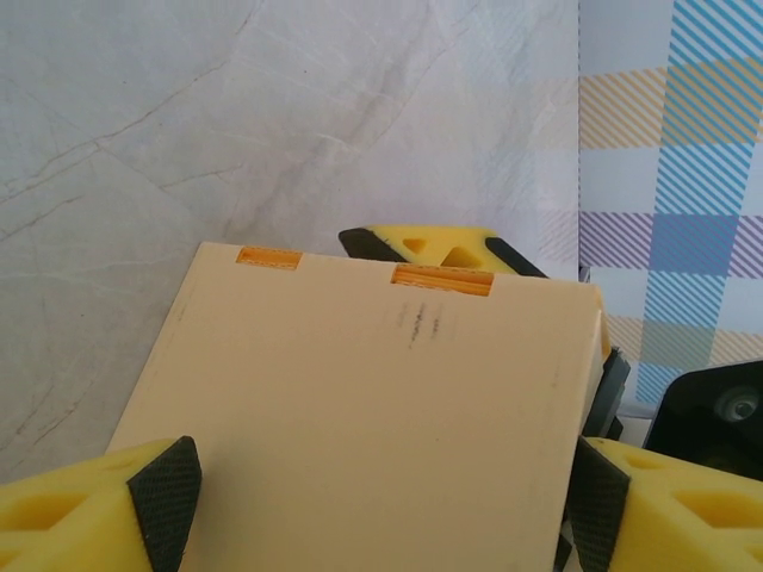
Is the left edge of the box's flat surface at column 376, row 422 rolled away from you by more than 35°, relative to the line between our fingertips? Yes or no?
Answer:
No.
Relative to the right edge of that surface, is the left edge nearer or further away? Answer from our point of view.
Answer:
Further away.
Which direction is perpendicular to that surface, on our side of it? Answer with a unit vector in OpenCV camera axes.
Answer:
[-0.31, -0.33, -0.89]
